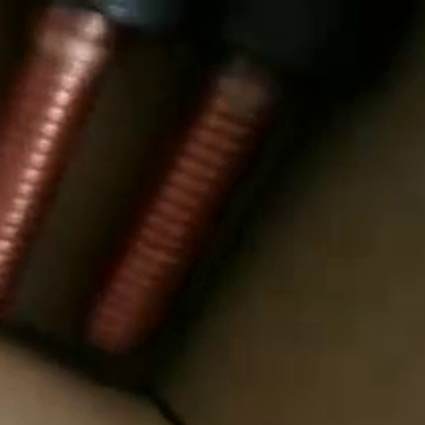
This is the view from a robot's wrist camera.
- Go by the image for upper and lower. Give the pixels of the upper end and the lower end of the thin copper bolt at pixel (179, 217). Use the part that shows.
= (263, 66) and (104, 350)
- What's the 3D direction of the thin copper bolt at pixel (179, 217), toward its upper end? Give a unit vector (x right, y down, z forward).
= [0.47, -0.88, -0.02]
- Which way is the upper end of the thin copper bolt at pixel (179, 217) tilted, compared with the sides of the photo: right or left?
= Right
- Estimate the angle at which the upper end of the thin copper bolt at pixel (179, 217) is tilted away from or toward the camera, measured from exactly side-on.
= 2 degrees toward
